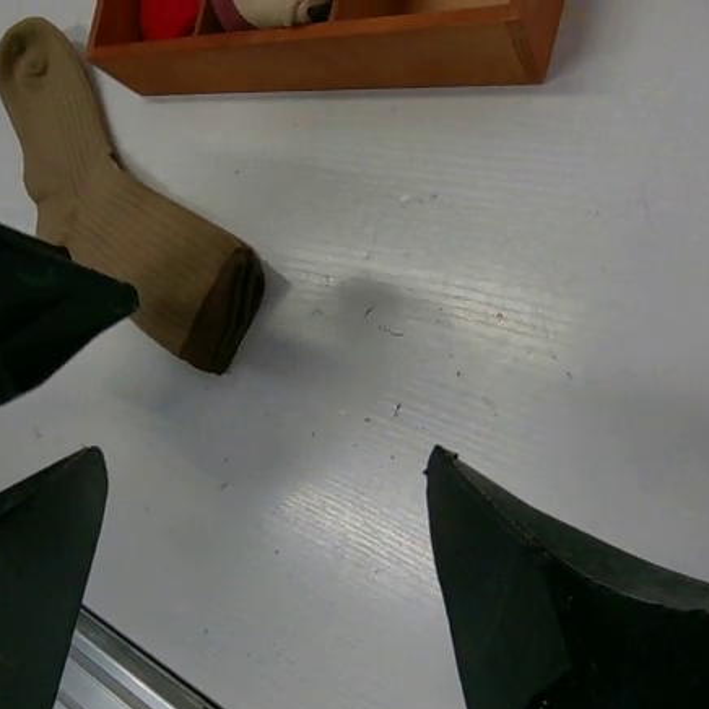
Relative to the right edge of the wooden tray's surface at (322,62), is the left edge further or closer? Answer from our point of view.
Further.

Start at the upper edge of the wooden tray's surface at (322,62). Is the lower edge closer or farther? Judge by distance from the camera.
Farther.

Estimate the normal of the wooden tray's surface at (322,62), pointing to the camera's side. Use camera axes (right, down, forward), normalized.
x=-0.25, y=0.97, z=-0.06

